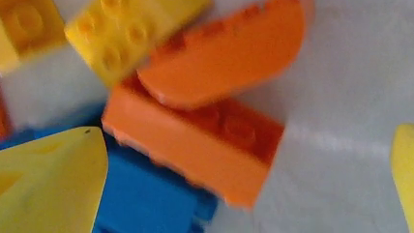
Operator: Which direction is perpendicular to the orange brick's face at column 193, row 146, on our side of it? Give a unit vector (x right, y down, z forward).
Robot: x=-0.36, y=0.42, z=-0.84
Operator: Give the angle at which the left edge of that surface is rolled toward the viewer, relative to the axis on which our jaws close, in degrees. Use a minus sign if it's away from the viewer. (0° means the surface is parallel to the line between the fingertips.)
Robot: -16
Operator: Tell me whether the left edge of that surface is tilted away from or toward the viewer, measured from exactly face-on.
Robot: away
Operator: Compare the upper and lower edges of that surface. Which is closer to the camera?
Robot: upper
